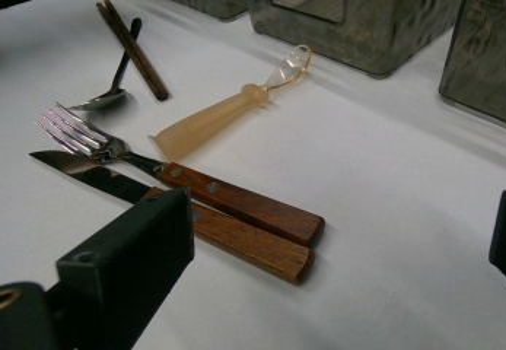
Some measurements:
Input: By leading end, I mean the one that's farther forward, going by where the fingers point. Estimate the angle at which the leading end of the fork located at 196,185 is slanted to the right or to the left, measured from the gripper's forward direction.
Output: left by 61 degrees
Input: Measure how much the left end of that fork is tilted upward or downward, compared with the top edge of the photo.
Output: up by 22 degrees
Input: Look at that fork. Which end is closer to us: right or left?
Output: right
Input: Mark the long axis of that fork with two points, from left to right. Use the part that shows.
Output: 36,120 and 320,236
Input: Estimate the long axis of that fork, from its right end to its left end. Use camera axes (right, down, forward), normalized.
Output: (-0.79, -0.28, 0.55)
